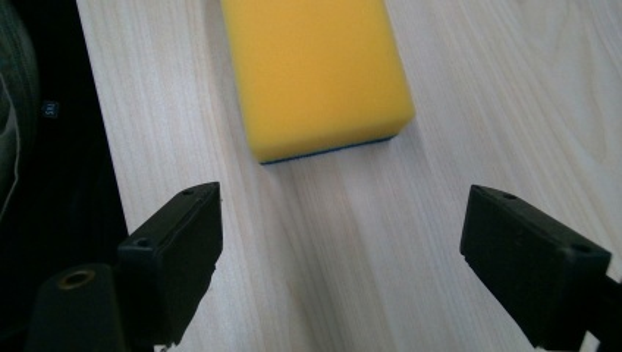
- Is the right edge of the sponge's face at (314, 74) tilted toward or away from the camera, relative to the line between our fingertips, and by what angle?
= 0°
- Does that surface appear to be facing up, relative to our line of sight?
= yes
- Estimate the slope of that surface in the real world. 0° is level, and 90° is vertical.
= 1°
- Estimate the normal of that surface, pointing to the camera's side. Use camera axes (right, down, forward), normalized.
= x=0.01, y=-0.13, z=-0.99
